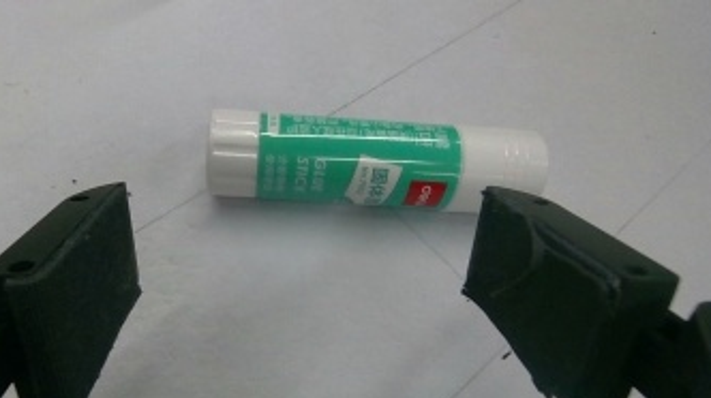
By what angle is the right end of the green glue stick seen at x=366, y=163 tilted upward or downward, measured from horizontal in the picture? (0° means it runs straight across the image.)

3° down

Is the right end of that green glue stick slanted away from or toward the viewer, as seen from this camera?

Away

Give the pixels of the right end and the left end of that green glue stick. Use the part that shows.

x=546, y=173 and x=207, y=155

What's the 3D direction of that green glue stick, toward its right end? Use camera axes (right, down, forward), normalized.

(0.98, 0.06, 0.20)

